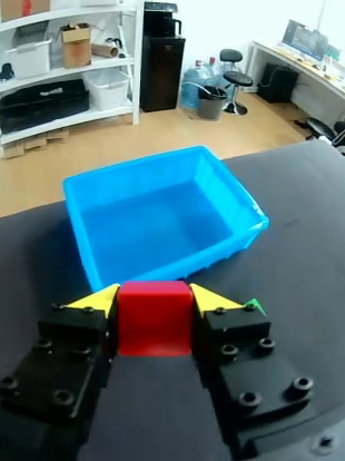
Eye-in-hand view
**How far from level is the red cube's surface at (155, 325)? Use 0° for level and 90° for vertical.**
36 deg.

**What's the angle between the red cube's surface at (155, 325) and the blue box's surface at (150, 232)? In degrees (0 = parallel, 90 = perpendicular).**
36 deg.

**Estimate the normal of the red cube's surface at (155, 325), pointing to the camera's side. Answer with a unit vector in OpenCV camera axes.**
x=0.05, y=0.06, z=-1.00

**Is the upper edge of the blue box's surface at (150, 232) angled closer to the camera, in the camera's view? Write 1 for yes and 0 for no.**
0

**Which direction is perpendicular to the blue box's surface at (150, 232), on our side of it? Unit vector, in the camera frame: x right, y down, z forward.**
x=0.16, y=-0.53, z=-0.84

